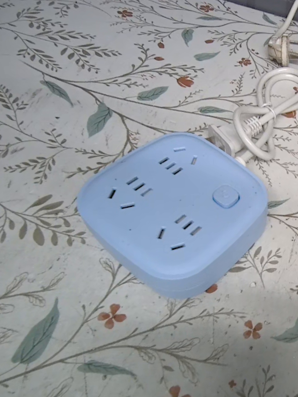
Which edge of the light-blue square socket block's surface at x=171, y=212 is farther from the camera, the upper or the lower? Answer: The upper edge
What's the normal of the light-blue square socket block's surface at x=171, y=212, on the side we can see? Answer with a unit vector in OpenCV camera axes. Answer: [-0.20, -0.63, -0.75]
